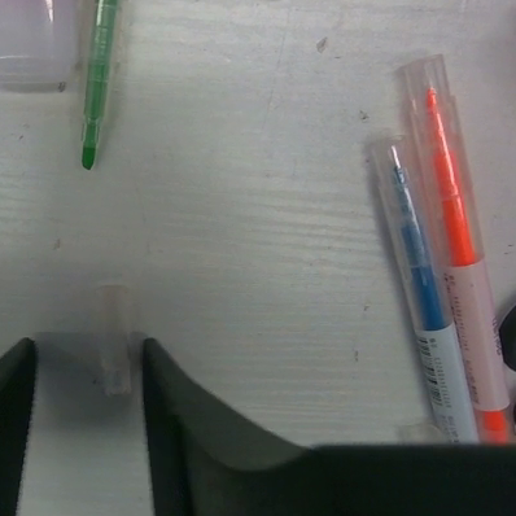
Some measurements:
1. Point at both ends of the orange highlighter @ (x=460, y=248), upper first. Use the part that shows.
(x=422, y=59) and (x=497, y=442)
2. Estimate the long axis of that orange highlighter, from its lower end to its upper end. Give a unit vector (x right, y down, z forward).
(-0.29, -0.89, -0.34)
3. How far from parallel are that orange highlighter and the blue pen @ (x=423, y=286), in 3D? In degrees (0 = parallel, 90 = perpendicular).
2 degrees.
